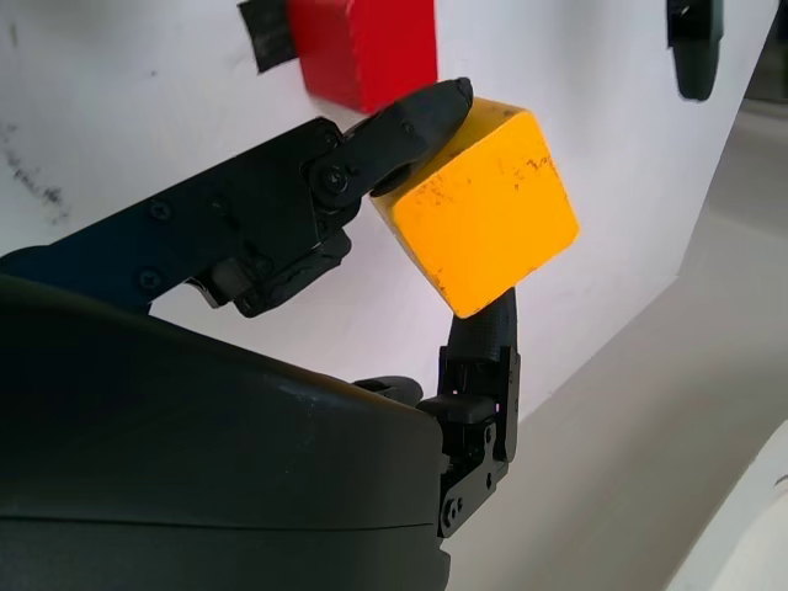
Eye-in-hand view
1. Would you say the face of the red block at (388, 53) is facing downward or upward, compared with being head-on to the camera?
Down.
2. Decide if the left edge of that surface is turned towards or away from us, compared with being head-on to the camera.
Towards.
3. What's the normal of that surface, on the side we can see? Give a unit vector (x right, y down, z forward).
(0.62, 0.48, -0.62)
